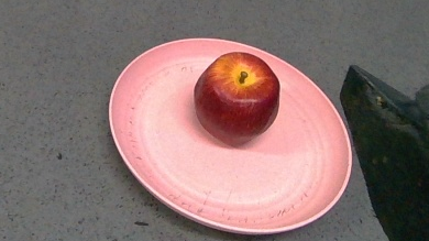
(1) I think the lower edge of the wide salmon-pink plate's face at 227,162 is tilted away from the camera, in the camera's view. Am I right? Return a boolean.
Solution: false
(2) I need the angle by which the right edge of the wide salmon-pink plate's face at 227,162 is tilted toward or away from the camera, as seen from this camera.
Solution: away from the camera by 15°
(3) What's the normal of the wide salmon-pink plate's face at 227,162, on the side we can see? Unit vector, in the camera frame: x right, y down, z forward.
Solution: x=0.20, y=-0.63, z=-0.75
